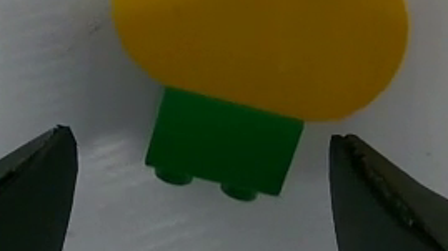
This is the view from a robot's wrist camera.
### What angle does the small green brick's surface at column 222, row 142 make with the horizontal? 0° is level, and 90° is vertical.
5°

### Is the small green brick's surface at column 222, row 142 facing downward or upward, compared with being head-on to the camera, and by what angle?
28° downward

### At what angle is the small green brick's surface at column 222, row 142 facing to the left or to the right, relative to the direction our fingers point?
2° to the right

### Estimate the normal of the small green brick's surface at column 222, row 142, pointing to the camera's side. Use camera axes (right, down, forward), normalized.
[0.01, 0.44, -0.90]

